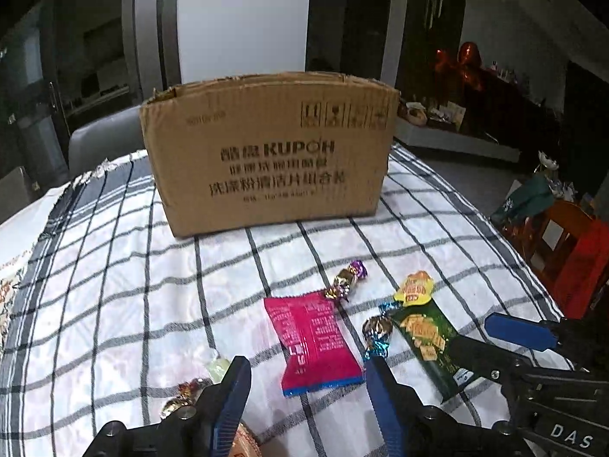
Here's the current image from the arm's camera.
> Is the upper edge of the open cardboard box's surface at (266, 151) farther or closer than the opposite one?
Closer
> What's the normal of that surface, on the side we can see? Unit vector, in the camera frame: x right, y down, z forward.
[0.21, 0.63, -0.75]
